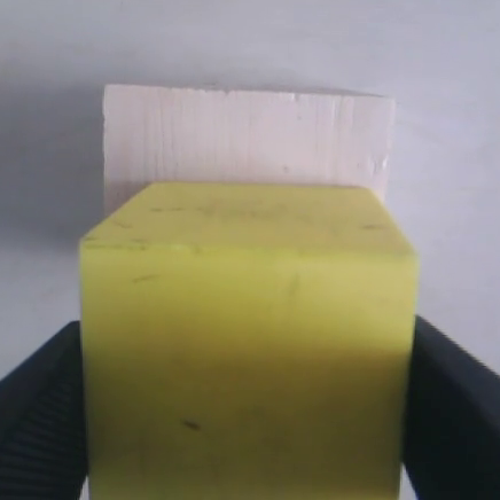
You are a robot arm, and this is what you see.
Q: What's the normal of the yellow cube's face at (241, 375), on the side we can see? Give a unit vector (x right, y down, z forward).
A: [-0.02, 0.24, -0.97]
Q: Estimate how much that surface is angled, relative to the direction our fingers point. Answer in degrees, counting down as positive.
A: -11
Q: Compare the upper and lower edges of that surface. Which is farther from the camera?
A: the lower edge
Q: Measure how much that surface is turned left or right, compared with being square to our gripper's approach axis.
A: 3° left
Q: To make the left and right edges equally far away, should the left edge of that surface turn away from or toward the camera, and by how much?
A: turn it 2° toward the camera
